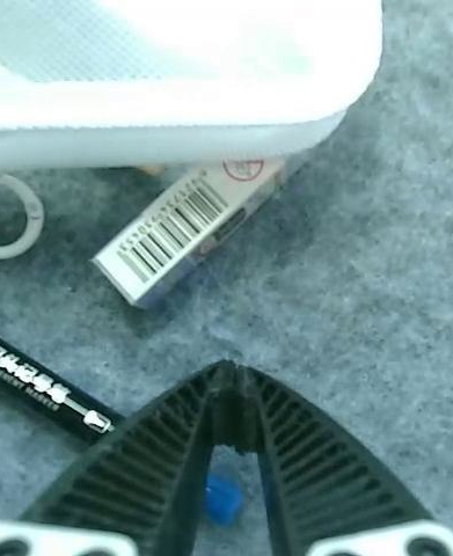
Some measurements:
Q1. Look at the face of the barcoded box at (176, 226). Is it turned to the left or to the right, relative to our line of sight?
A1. left

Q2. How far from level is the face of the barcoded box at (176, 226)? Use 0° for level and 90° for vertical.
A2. 0 degrees

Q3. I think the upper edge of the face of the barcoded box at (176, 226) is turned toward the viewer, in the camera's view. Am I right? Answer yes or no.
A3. no

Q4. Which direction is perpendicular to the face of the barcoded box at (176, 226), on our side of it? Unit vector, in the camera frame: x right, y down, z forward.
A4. (-0.10, -0.14, -0.99)

